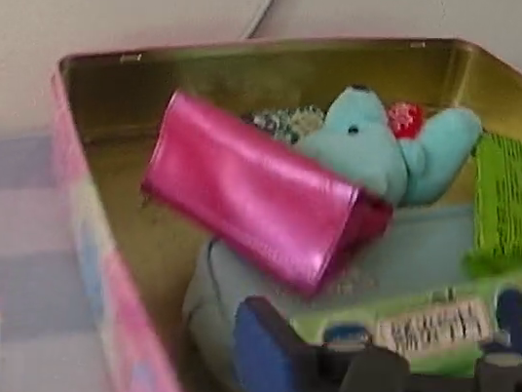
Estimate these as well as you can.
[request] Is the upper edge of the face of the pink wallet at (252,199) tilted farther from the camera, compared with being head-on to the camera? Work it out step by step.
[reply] Normal (right, down, forward): x=-0.51, y=0.15, z=-0.85
Result: no
